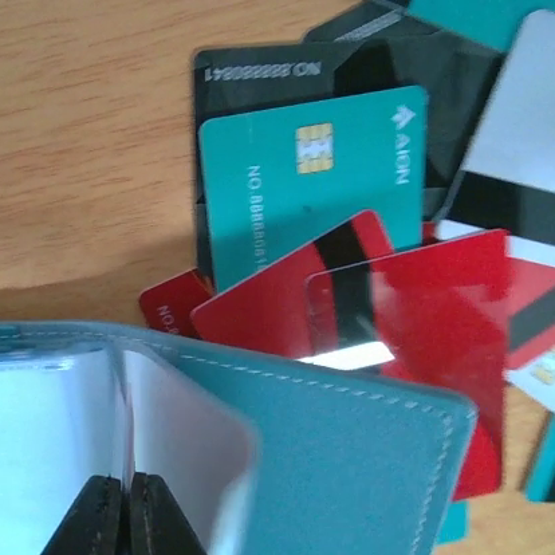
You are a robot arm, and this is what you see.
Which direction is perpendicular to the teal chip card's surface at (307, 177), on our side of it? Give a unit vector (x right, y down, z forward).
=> [0.31, 0.27, -0.91]
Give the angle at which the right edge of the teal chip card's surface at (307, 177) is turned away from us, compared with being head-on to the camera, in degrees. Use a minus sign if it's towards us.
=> 21
